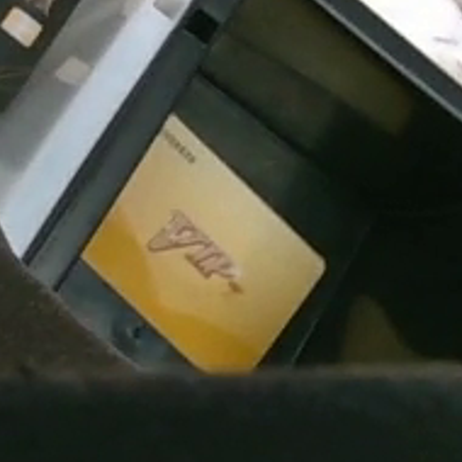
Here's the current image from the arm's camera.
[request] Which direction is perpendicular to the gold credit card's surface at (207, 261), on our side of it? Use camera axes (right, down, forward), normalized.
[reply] [0.45, -0.04, -0.89]
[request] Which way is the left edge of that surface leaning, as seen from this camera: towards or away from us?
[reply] towards
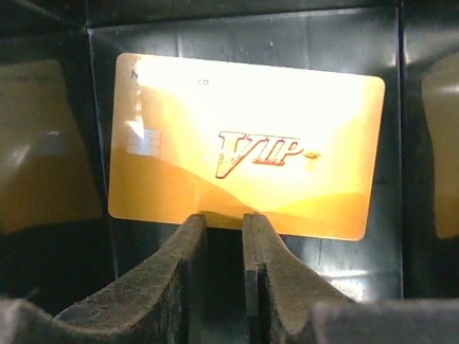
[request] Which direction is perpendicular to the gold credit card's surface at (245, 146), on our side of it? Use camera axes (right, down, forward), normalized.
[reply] [-0.05, 0.16, -0.99]
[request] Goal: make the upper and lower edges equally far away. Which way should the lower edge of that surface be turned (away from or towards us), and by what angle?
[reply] turn it 6 degrees towards us
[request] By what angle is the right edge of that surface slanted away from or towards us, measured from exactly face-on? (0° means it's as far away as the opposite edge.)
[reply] 1 degree towards
